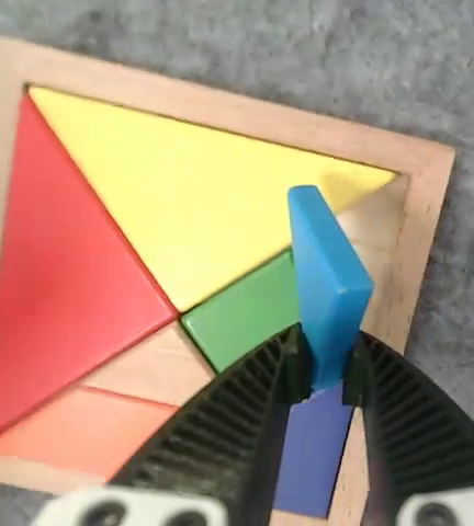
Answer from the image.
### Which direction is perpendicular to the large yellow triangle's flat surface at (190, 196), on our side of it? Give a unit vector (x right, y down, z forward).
x=-0.21, y=0.16, z=-0.96

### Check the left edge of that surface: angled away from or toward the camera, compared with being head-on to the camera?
Away from the camera

